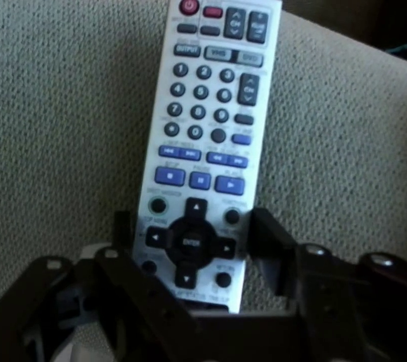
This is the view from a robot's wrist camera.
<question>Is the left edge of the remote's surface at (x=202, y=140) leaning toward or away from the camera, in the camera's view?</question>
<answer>Toward the camera</answer>
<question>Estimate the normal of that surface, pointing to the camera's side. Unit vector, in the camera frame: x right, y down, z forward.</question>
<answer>(0.16, -0.05, -0.99)</answer>
